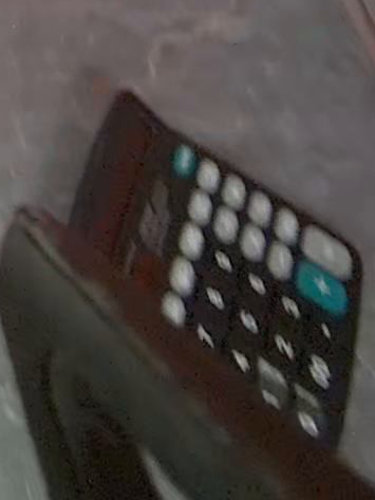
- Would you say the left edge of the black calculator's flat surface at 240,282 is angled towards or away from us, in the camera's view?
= towards us
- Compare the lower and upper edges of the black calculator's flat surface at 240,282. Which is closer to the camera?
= the lower edge
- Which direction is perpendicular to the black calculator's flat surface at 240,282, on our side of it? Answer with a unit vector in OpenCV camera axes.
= [0.52, -0.27, -0.81]
